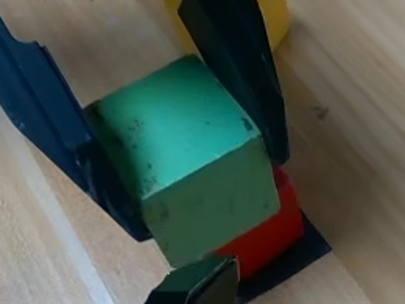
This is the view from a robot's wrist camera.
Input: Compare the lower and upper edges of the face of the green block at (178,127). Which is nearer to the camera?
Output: The lower edge
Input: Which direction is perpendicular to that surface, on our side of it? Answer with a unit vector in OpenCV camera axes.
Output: (-0.19, -0.63, -0.75)
